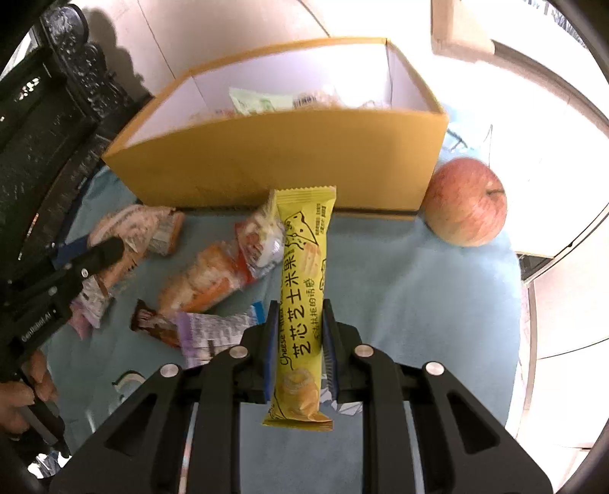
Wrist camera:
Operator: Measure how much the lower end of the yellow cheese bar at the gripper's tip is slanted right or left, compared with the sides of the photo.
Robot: 4° left
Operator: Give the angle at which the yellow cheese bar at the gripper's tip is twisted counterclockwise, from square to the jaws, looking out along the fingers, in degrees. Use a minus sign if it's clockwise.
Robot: -4
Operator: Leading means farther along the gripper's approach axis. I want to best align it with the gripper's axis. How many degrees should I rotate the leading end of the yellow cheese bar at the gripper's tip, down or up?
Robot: Turn it 52° down
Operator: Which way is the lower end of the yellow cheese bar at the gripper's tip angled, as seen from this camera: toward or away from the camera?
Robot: Toward the camera
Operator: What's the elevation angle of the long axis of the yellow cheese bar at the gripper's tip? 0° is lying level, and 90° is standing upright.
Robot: 4°
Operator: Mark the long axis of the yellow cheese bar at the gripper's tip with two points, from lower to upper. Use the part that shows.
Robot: (293,430) and (309,185)
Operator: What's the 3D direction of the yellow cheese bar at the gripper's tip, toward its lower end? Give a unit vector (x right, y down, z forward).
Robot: [-0.06, 0.91, -0.40]
